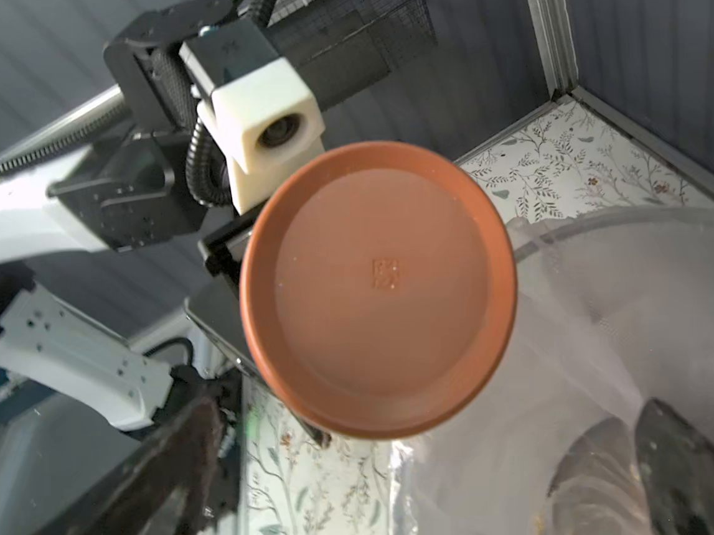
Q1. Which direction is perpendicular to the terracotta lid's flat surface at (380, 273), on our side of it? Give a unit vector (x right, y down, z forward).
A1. [-0.07, -0.19, -0.98]

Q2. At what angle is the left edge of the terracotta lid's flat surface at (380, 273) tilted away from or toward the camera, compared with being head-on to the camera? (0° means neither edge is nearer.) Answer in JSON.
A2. {"direction": "away", "degrees": 1}

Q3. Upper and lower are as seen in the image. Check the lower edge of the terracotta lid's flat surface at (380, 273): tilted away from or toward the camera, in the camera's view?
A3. toward

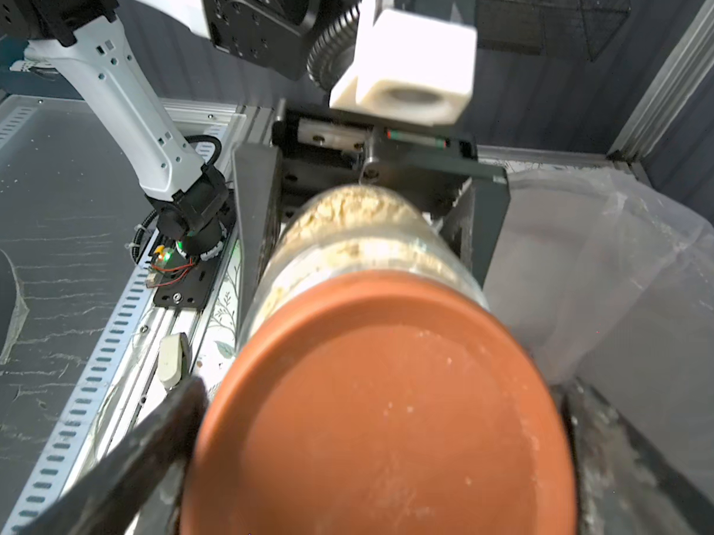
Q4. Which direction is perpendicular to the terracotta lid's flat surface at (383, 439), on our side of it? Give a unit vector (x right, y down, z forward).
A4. [-0.02, 0.12, -0.99]

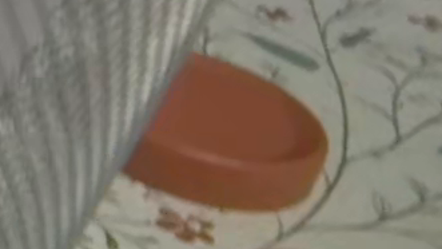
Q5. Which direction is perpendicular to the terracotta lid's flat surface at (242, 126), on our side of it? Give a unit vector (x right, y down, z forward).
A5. [0.43, -0.73, -0.54]

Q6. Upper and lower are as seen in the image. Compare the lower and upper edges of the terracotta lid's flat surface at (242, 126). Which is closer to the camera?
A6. lower

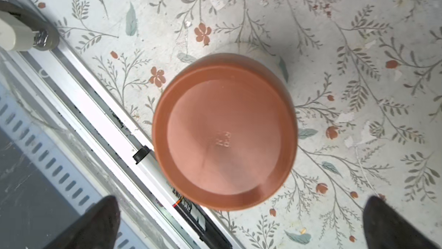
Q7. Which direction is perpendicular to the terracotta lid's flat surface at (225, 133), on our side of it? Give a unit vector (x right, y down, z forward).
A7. [-0.16, 0.37, -0.92]

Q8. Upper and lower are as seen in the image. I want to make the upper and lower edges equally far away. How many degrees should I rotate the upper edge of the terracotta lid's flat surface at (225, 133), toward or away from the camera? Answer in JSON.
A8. {"turn": "away", "degrees": 24}

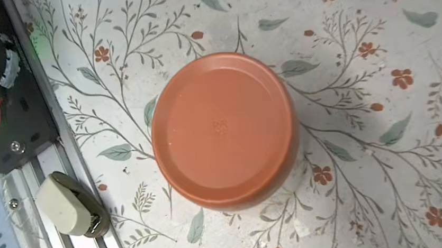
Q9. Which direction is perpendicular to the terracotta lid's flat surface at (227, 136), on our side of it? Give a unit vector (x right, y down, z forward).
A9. [-0.25, -0.27, -0.93]

